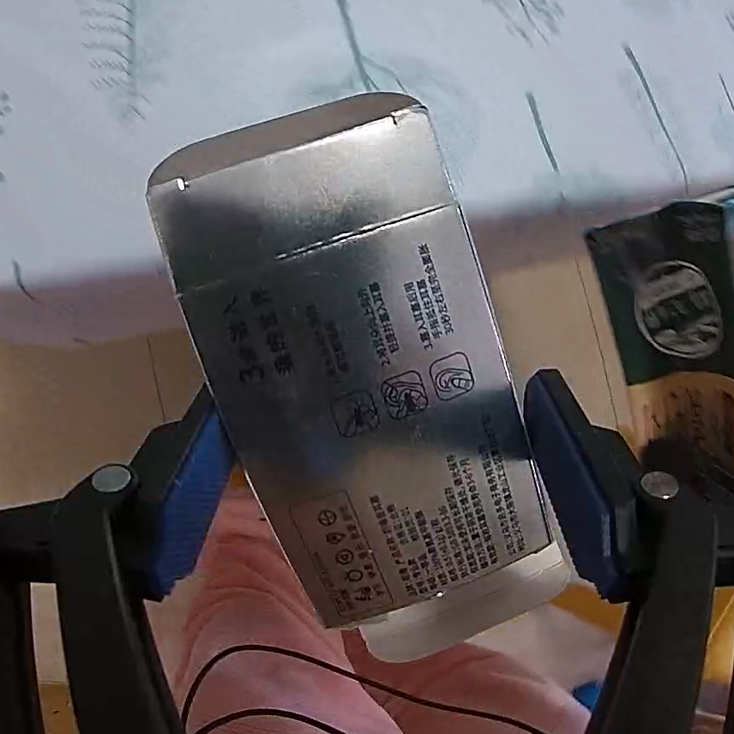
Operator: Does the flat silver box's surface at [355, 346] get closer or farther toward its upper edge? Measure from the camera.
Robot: Closer
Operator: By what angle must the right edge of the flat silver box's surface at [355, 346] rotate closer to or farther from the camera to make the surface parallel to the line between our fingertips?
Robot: Turn it 7° closer to the camera
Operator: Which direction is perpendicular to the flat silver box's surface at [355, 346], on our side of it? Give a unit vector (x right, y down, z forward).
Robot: [0.11, 0.24, -0.97]
